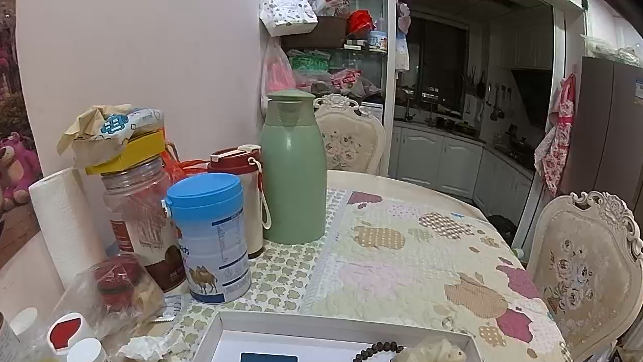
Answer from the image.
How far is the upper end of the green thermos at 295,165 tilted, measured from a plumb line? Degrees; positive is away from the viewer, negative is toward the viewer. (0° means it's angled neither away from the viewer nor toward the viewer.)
7
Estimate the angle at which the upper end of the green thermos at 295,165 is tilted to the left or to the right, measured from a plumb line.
4 degrees left
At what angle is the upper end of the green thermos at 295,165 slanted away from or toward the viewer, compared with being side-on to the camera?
9 degrees toward
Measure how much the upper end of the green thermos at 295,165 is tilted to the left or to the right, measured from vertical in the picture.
5 degrees left
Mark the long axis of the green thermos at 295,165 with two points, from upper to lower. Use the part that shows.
287,89 and 301,244
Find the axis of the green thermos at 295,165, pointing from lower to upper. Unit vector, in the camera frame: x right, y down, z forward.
x=-0.04, y=-0.98, z=-0.20
